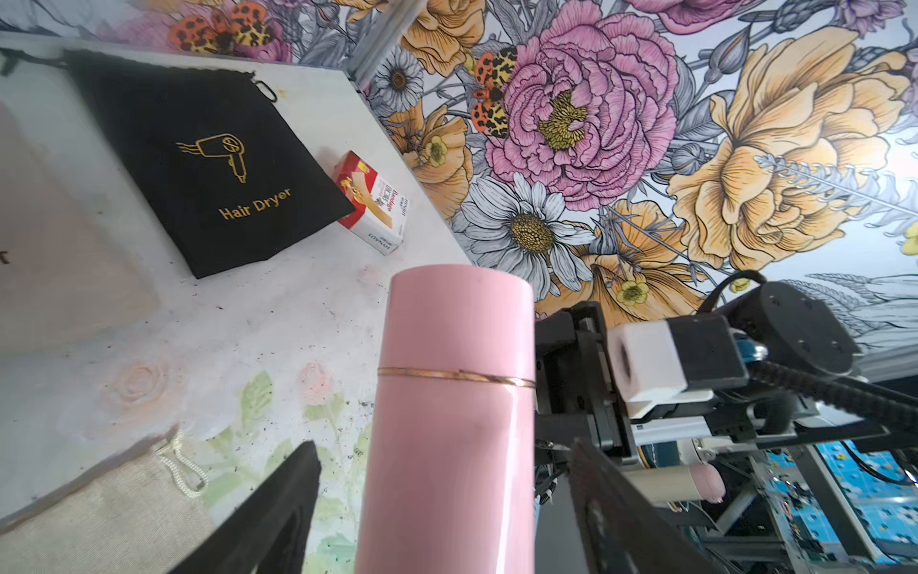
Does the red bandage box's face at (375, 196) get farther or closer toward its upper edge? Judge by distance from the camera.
Farther.
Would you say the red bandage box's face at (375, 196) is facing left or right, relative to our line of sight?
Right.
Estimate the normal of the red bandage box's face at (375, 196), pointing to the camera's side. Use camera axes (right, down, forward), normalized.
[0.73, -0.40, -0.55]
